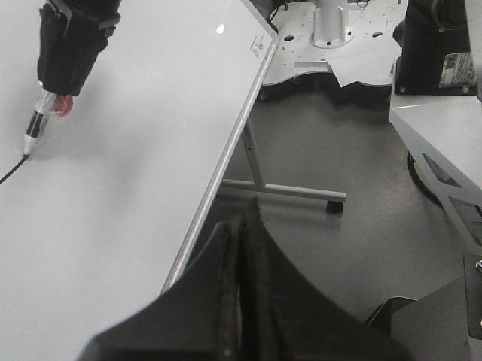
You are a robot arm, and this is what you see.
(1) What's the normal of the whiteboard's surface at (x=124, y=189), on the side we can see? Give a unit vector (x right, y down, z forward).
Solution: x=0.70, y=-0.21, z=-0.69
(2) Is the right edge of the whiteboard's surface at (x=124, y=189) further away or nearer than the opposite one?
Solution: further away
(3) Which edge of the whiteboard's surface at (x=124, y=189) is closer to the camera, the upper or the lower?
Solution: lower
